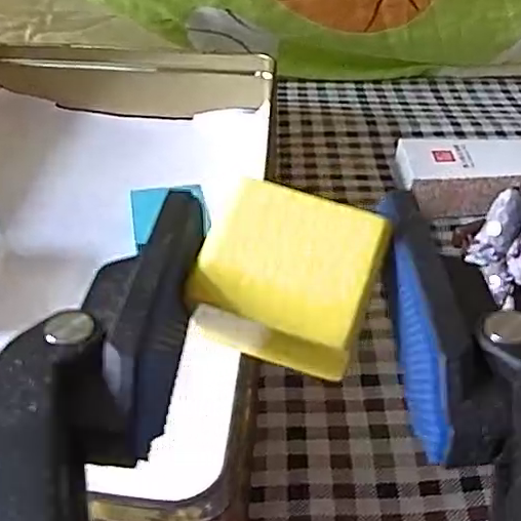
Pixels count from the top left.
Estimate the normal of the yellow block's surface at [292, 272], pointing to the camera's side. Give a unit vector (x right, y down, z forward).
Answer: x=-0.06, y=-0.31, z=-0.95
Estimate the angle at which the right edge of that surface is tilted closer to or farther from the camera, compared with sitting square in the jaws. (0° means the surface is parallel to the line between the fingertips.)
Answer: Closer to the camera by 2 degrees.
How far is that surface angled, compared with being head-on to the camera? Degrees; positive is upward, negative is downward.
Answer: 17
